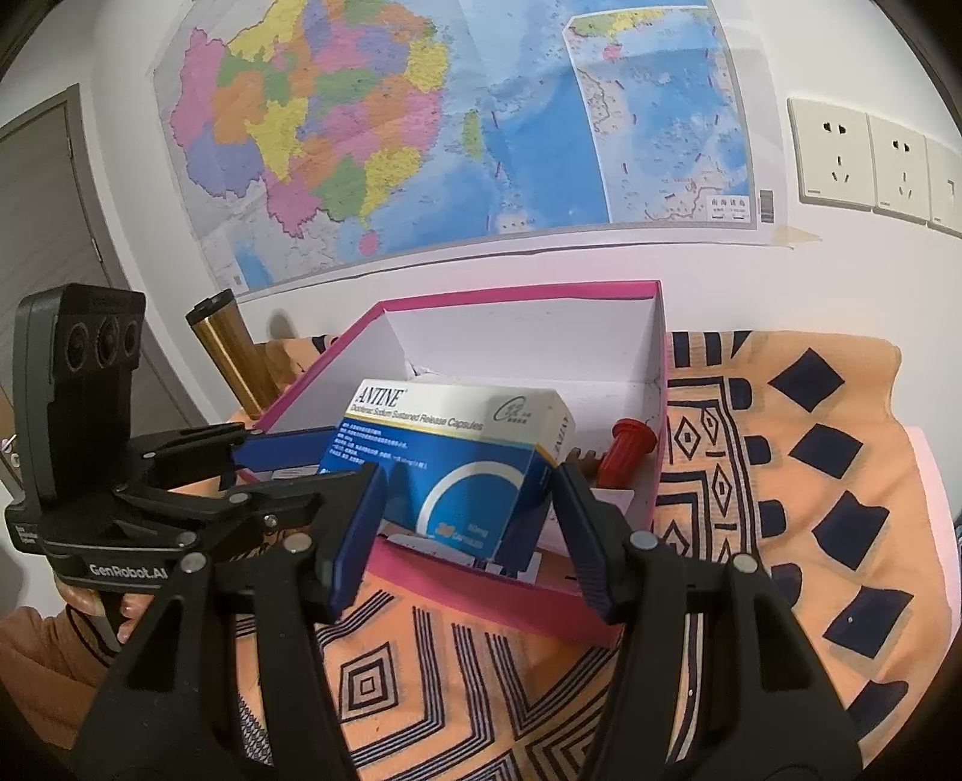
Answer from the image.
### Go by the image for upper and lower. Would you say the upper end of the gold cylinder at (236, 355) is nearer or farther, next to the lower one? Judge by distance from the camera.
nearer

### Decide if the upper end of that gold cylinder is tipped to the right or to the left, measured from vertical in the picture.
left

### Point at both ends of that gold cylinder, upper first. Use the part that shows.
(206, 298) and (269, 410)

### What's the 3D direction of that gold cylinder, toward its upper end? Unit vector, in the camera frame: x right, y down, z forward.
(-0.19, -0.76, -0.62)

